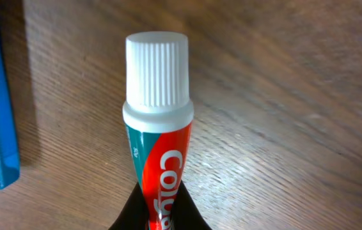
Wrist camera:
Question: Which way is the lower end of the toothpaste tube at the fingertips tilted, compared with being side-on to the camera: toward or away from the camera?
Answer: away

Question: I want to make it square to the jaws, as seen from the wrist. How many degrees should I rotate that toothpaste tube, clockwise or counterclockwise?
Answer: turn it clockwise by 2°

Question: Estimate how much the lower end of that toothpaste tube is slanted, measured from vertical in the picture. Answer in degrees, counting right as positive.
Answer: 2

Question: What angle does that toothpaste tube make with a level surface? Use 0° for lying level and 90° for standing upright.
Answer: 2°

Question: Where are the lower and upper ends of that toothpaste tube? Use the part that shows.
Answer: 161,229 and 154,32

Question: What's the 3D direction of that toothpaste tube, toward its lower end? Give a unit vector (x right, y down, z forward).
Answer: (-0.02, 0.88, 0.47)

